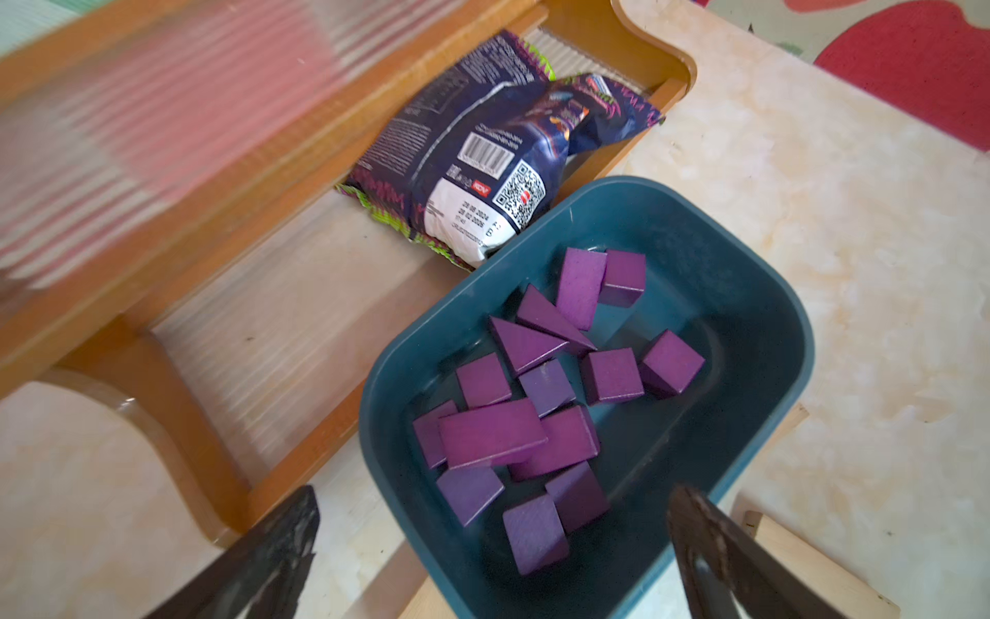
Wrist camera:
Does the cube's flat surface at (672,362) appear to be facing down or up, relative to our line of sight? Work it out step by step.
Normal (right, down, forward): (0.01, -0.36, -0.93)
Result: up

